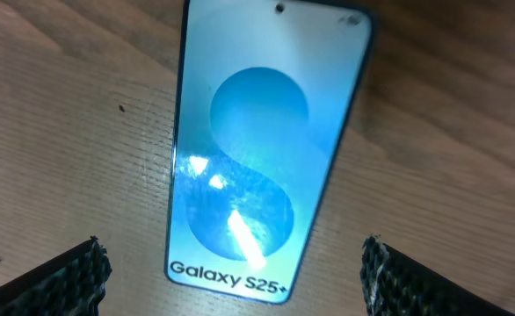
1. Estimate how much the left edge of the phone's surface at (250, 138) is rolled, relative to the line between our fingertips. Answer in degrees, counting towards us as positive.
-4
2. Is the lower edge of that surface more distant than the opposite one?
Yes
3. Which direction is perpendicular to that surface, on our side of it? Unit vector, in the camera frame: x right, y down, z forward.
(-0.01, 0.38, -0.92)
